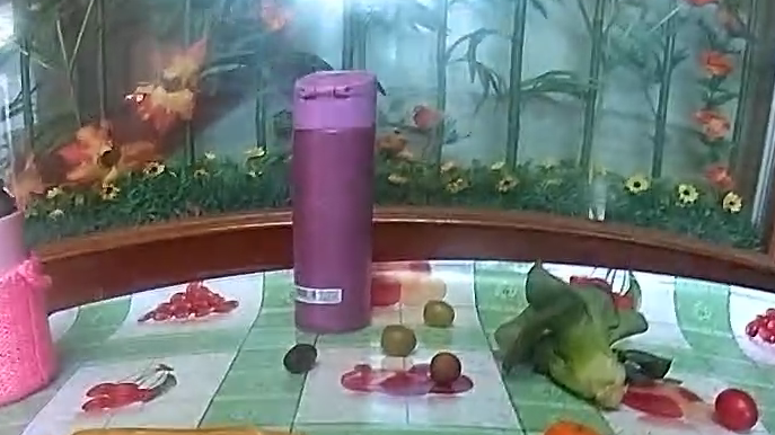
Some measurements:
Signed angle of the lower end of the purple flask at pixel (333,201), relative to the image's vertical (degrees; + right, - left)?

-3

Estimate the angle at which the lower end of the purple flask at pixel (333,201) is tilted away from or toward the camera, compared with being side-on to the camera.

away by 8 degrees

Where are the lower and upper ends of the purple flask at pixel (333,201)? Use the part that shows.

(328,333) and (342,71)

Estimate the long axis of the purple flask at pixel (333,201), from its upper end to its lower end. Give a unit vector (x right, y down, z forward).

(-0.06, 0.99, 0.15)

